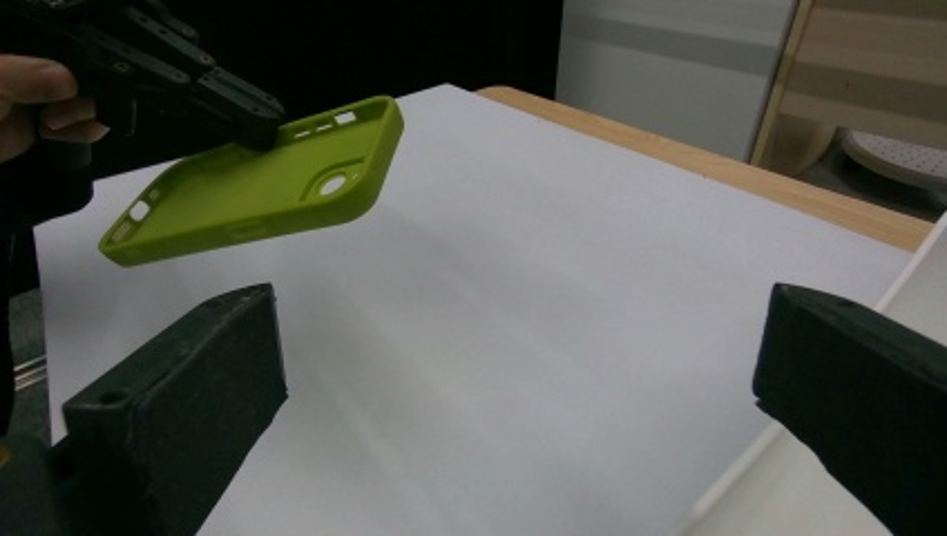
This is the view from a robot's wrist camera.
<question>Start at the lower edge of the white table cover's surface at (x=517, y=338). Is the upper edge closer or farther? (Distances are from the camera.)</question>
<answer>farther</answer>
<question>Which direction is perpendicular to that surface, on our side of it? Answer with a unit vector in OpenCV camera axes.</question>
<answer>x=-0.05, y=-0.80, z=-0.60</answer>
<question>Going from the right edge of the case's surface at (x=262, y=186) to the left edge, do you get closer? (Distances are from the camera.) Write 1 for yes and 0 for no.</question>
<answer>0</answer>
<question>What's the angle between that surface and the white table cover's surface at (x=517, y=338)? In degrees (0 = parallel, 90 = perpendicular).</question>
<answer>19°</answer>
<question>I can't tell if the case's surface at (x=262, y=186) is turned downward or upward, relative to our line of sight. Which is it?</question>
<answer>upward</answer>
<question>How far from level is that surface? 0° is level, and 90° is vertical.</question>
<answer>19°</answer>
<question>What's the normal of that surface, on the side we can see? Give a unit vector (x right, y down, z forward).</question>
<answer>x=-0.34, y=-0.66, z=-0.67</answer>
